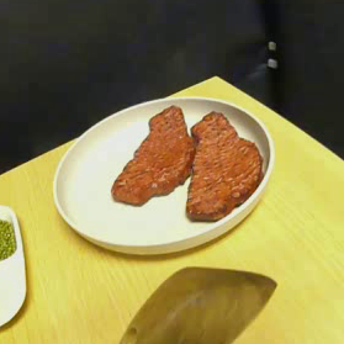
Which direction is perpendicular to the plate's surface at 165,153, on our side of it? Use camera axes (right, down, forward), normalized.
(-0.36, -0.67, -0.64)
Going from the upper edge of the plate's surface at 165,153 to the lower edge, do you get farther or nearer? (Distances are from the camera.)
Nearer
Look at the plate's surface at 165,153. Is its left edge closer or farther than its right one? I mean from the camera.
Farther
